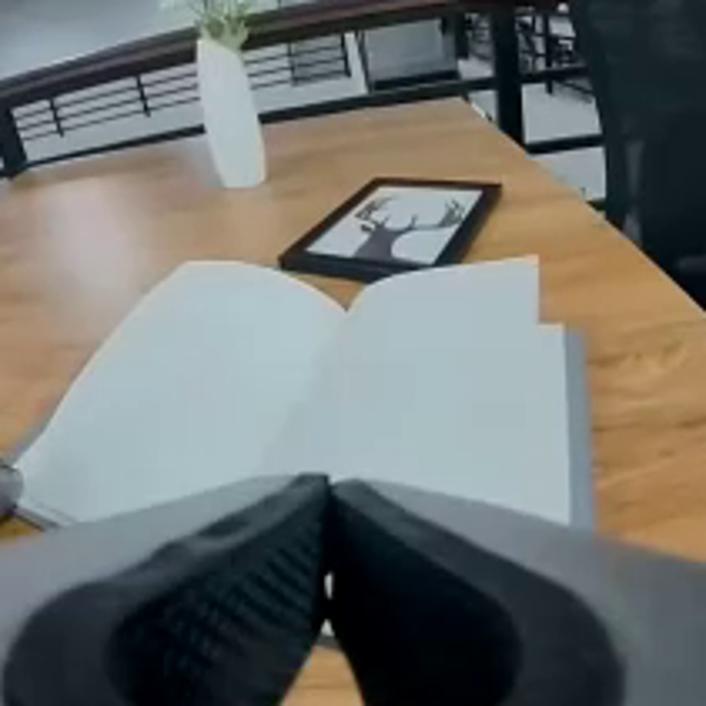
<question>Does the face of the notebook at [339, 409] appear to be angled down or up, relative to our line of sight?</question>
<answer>Up.</answer>
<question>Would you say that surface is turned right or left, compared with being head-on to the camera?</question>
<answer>Left.</answer>
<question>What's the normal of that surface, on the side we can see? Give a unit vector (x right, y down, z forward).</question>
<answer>[-0.14, -0.77, -0.63]</answer>
